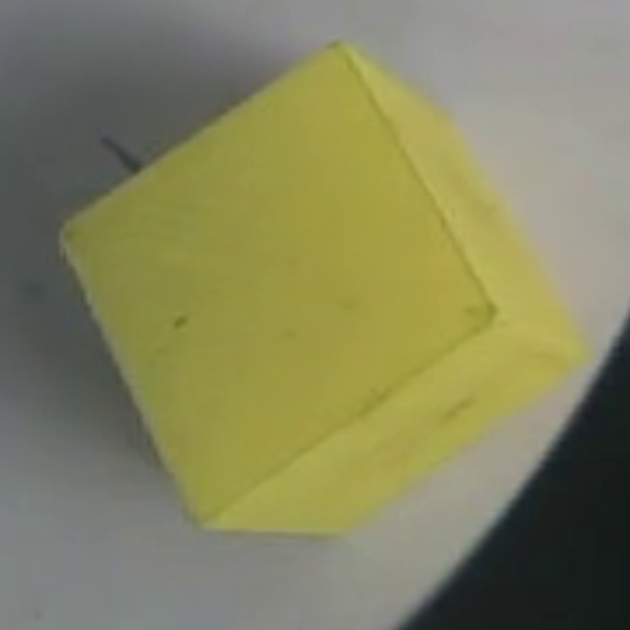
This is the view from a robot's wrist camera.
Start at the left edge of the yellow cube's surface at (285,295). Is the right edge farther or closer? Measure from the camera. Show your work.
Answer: Normal (right, down, forward): x=-0.39, y=-0.15, z=-0.91
Result: closer
